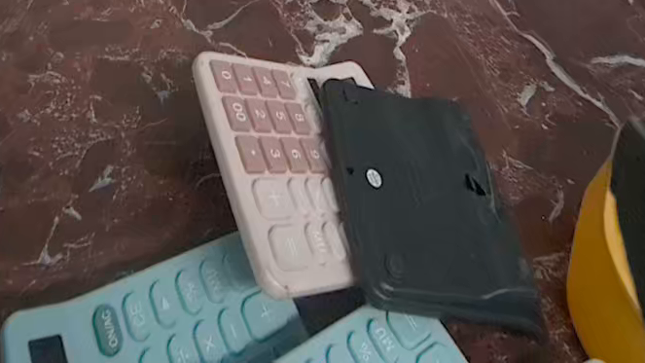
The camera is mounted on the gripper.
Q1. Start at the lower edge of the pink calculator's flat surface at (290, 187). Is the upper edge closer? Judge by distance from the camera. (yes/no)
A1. No.

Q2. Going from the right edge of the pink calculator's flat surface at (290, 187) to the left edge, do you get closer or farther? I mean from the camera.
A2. Closer.

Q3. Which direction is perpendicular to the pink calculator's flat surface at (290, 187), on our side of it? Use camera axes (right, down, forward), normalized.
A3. [0.64, -0.51, -0.57]

